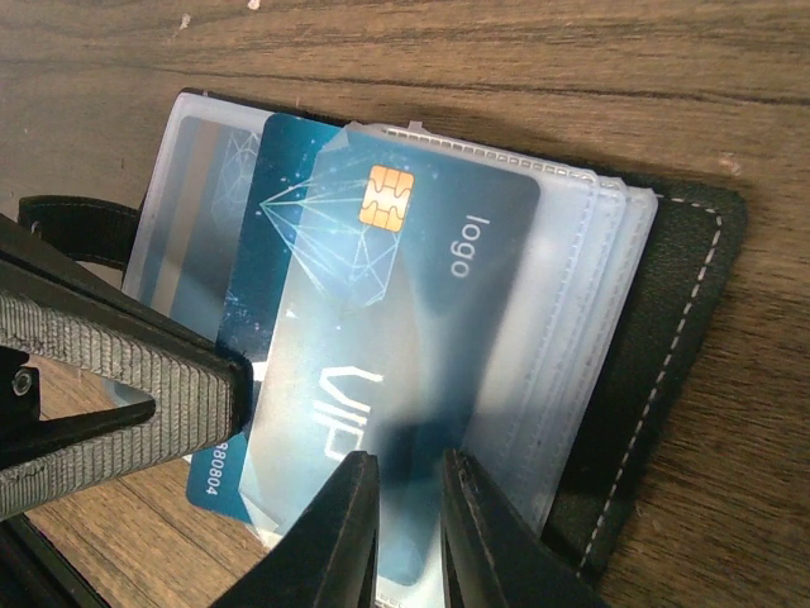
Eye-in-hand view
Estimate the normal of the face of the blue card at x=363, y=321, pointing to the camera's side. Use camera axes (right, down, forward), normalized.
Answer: [-0.39, 0.04, -0.92]
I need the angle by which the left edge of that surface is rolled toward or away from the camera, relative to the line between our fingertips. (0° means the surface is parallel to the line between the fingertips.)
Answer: 22 degrees away
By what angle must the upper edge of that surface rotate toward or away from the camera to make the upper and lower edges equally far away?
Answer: Turn it 5 degrees away from the camera
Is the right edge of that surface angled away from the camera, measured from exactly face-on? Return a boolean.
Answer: False
